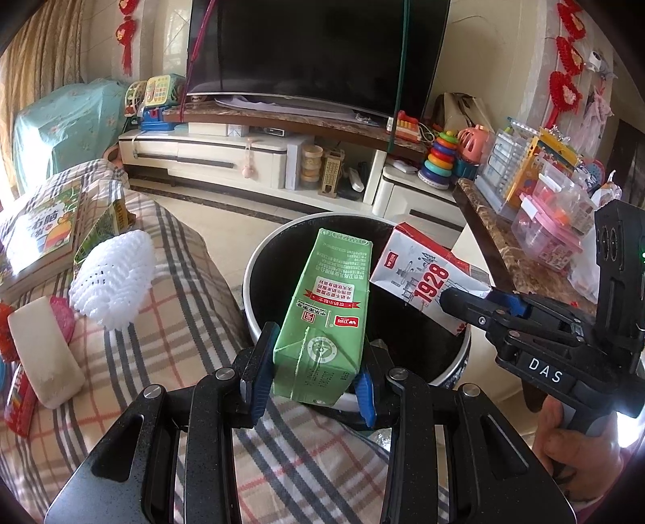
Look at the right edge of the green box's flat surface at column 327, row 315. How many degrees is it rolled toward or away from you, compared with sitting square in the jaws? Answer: 8° away
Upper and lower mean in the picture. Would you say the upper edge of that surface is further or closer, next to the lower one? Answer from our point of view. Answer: further
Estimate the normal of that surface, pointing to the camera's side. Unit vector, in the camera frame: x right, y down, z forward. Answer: [0.18, -0.75, -0.64]
